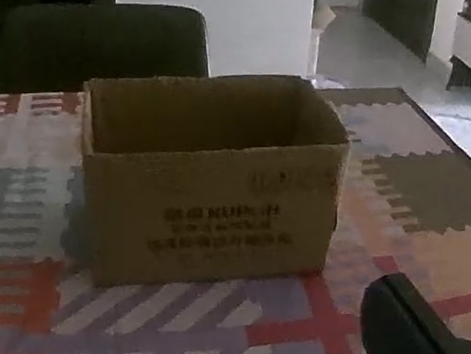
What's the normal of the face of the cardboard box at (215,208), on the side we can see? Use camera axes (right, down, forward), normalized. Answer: (0.17, 0.58, -0.80)
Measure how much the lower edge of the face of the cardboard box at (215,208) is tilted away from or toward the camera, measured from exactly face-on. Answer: 39 deg away
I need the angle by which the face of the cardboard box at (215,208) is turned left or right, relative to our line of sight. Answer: 11 deg right
